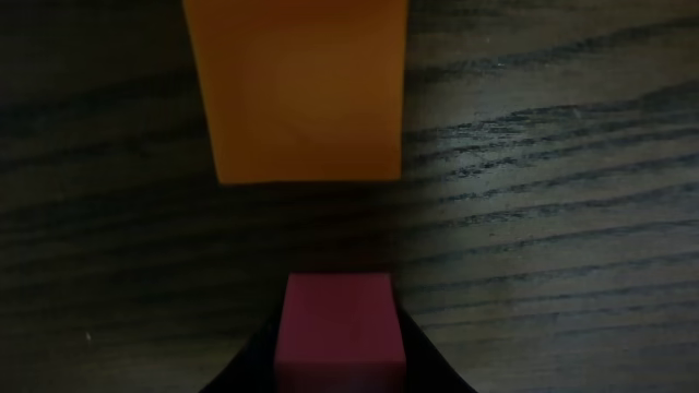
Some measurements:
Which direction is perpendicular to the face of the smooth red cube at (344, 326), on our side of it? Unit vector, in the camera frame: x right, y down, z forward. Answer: x=0.03, y=-0.86, z=-0.51
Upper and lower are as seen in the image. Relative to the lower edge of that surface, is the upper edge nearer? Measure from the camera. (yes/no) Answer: No.
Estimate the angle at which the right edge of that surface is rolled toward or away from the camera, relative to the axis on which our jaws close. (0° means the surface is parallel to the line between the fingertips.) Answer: Away from the camera by 2°.
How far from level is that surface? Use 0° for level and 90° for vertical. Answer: 86°.
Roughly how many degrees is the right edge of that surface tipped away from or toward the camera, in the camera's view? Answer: Away from the camera by 2°.
